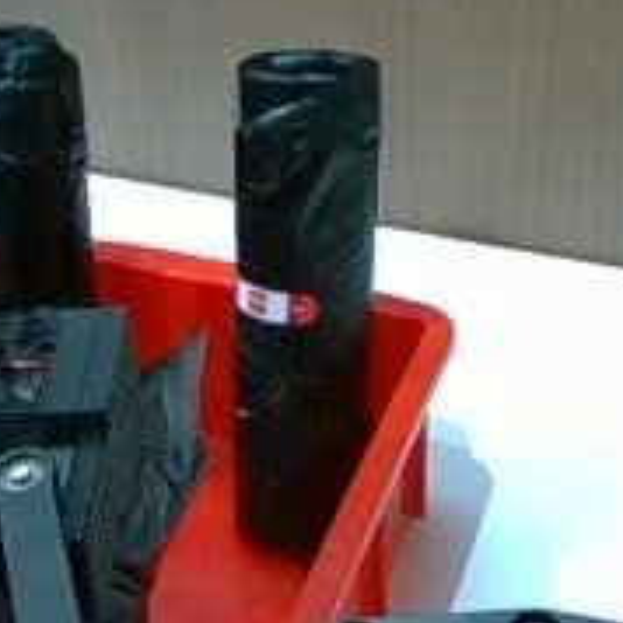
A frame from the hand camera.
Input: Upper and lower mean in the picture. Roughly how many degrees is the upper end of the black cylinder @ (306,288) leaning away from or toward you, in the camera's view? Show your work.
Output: Ends: upper (319,50); lower (291,547)
Axis, lower to upper (right, down, forward): [0.05, -0.89, -0.45]
Result: toward me by 27°
